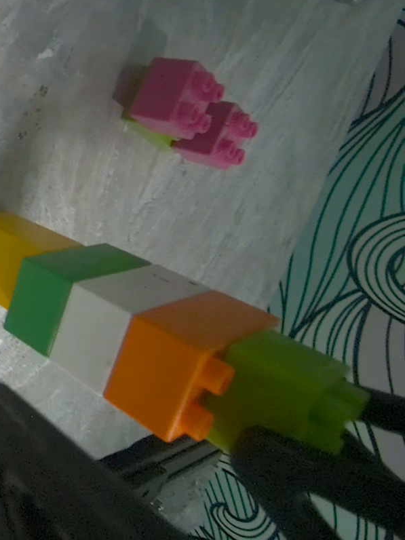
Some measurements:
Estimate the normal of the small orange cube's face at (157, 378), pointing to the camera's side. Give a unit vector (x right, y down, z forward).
(-0.31, 0.11, -0.95)
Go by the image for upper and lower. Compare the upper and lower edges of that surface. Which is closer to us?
the upper edge
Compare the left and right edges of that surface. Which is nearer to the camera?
the right edge
